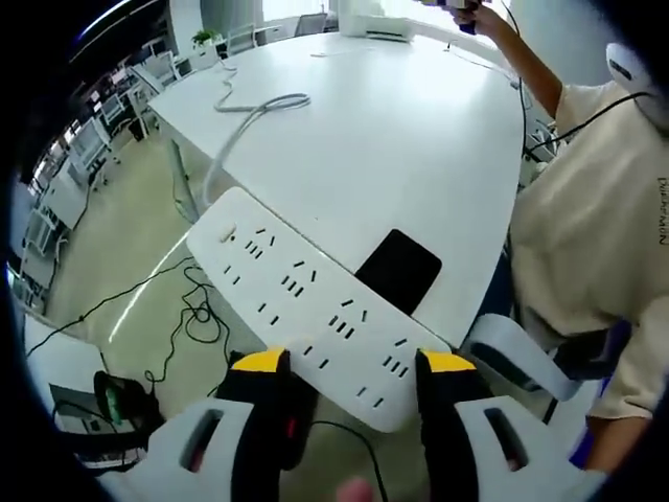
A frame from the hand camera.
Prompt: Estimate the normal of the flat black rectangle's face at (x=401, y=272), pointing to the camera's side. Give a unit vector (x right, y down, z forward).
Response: [-0.03, -0.44, -0.90]

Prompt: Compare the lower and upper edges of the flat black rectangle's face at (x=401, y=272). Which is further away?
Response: The upper edge.

